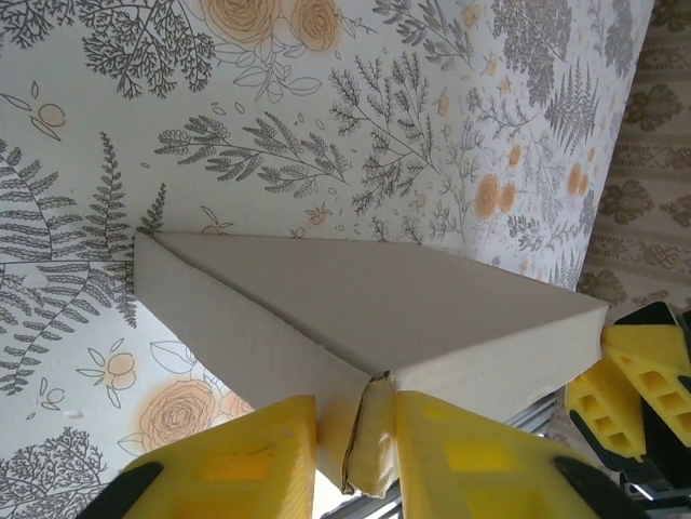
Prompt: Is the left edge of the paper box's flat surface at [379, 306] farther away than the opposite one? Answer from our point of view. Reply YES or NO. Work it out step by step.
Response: Normal (right, down, forward): x=0.19, y=-0.96, z=-0.20
Result: NO

